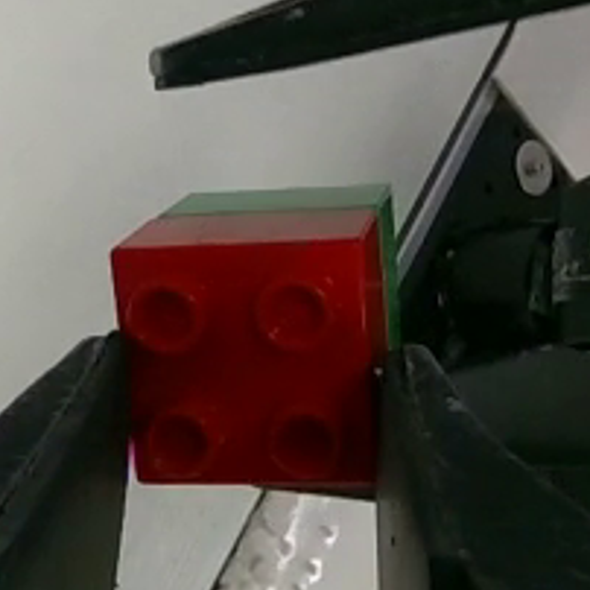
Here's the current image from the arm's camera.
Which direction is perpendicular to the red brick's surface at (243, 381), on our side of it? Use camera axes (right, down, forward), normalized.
[-0.12, 0.22, -0.97]
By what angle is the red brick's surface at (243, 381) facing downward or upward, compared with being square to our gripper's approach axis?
40° up.
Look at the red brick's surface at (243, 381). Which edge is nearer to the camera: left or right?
Right.
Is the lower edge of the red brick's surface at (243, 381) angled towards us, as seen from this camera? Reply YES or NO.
NO
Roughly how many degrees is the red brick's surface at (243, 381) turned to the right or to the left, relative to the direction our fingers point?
9° left.
